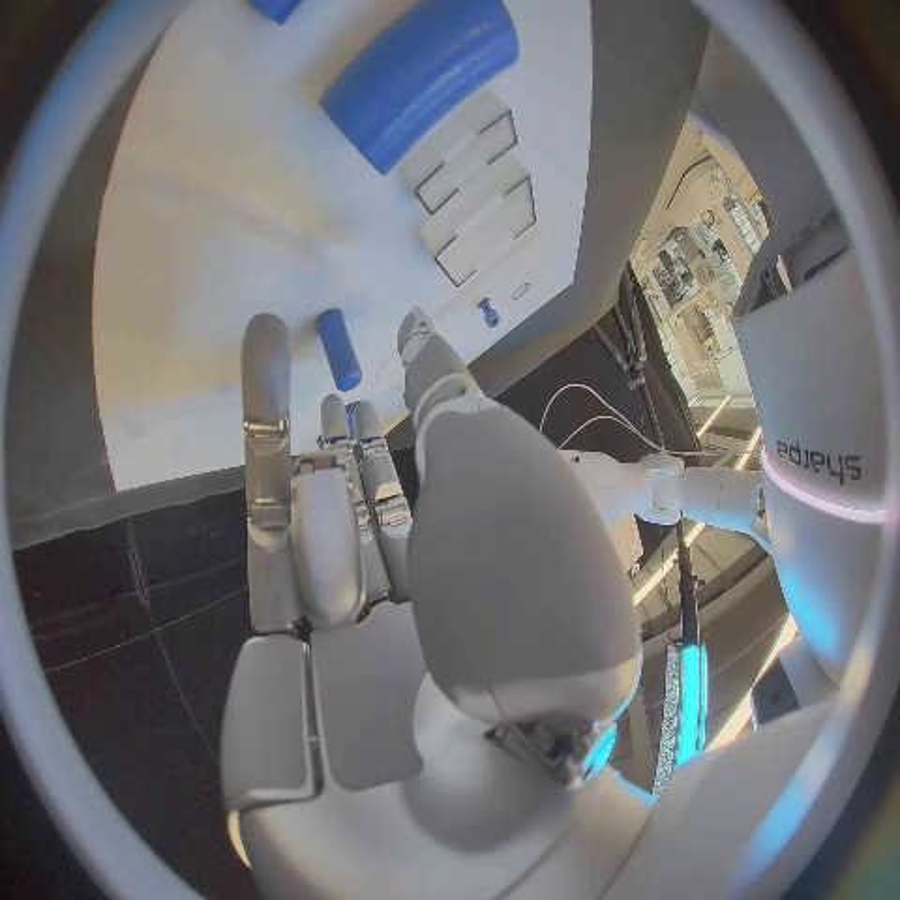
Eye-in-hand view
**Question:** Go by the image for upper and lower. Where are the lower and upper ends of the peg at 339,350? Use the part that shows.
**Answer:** 352,389 and 326,310

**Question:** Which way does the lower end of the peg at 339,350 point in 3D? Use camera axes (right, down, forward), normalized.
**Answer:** x=0.46, y=0.88, z=-0.08

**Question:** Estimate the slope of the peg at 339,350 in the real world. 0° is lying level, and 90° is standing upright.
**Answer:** 90°.

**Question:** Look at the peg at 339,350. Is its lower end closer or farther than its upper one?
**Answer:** Closer.

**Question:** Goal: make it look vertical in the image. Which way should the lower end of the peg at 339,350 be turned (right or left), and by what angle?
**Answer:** Turn it 18° left.

